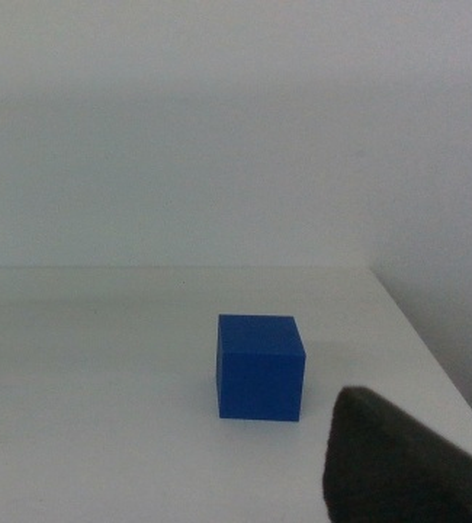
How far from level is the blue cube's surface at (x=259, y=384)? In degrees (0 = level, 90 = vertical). 89 degrees.
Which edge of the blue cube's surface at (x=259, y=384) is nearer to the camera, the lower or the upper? The upper edge.
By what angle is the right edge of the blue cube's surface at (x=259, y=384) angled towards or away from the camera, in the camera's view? 7 degrees away from the camera.
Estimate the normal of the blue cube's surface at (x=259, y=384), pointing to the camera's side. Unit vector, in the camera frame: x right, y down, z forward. [0.08, 0.40, -0.91]
